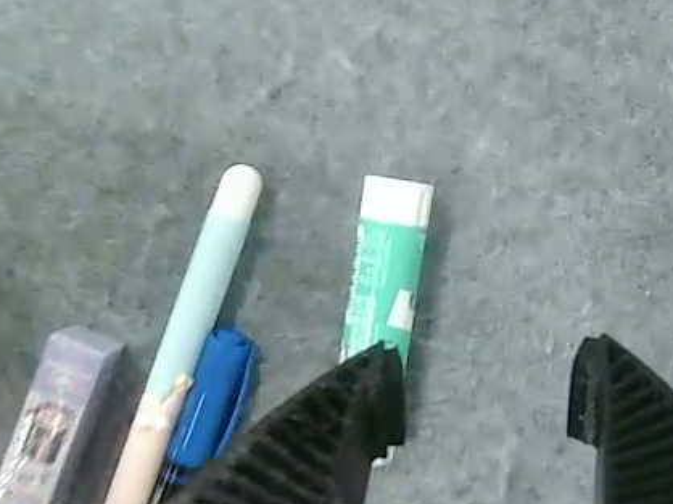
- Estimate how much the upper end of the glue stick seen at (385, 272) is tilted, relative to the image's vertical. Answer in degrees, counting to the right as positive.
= 10
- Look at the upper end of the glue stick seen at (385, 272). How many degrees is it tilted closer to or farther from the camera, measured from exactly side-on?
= 7 degrees closer to the camera
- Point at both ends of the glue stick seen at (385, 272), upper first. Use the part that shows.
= (401, 178) and (368, 365)
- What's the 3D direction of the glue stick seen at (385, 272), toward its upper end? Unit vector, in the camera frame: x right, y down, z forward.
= x=0.16, y=-0.98, z=-0.10
